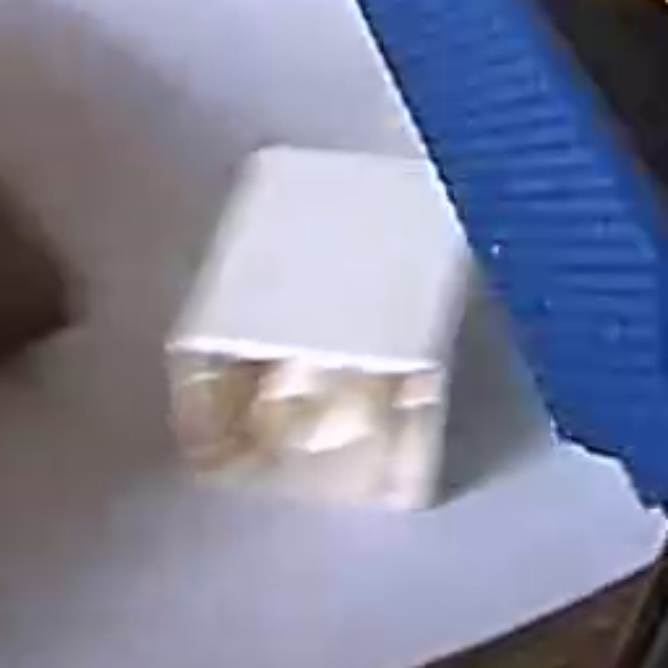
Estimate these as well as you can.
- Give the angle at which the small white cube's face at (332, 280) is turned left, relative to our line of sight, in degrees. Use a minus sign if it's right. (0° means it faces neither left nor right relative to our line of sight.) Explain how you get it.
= Normal (right, down, forward): (0.00, -0.67, -0.75)
Result: 0
